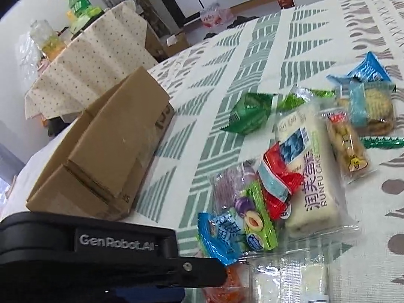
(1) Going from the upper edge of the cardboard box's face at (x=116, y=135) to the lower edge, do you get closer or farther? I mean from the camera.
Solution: Closer.
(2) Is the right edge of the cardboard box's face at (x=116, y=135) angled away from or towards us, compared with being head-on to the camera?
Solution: Away.
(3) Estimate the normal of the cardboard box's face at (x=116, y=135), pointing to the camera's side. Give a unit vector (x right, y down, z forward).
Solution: (0.78, -0.32, -0.54)
